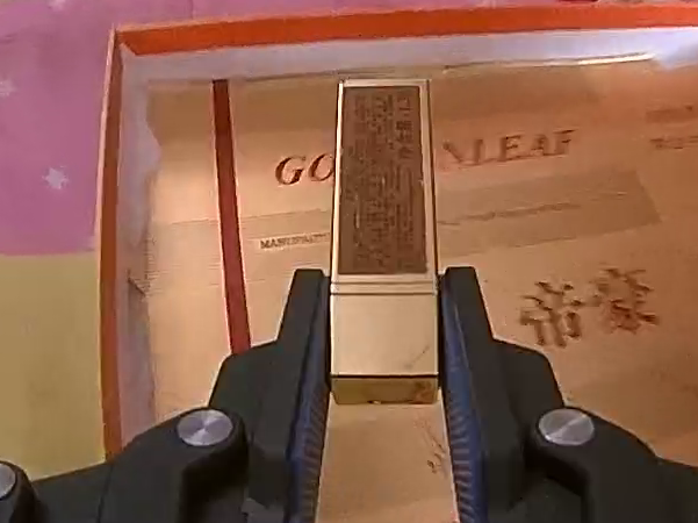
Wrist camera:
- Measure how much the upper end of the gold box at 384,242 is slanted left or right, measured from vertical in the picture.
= 0°.
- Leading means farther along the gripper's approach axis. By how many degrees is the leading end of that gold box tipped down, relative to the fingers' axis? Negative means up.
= -40
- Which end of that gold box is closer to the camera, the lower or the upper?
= Lower.
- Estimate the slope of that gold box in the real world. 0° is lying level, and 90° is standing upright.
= 5°.
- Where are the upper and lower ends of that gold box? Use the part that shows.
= 384,79 and 384,404
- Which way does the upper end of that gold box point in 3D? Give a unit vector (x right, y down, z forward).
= x=0.02, y=-0.93, z=0.38
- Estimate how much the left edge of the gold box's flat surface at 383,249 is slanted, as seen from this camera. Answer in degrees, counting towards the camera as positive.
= 0
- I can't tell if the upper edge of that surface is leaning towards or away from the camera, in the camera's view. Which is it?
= Away.
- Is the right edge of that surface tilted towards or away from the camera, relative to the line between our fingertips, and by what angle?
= Towards by 1°.
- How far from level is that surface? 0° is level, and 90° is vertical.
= 8°.
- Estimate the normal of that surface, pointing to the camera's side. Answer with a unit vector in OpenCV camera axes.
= x=-0.04, y=-0.38, z=-0.92
